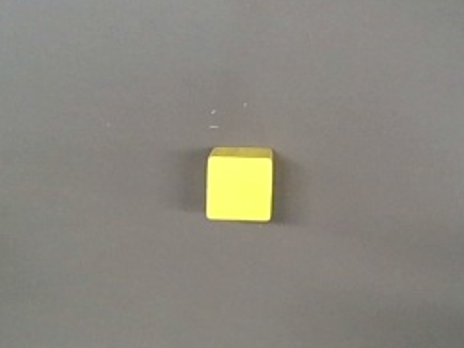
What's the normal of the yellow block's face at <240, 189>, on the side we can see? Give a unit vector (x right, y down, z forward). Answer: x=-0.07, y=0.17, z=-0.98
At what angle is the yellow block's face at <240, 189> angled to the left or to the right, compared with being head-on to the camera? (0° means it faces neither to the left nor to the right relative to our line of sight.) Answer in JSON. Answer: {"direction": "left", "degrees": 3}
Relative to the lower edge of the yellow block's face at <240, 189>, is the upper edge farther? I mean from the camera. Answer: no
